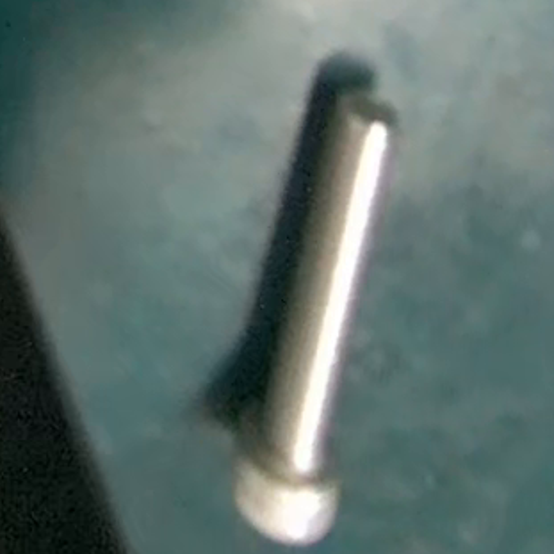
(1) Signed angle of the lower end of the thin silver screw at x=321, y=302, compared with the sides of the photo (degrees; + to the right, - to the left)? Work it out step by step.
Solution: Ends: lower x=267, y=536; upper x=369, y=93
Result: -13
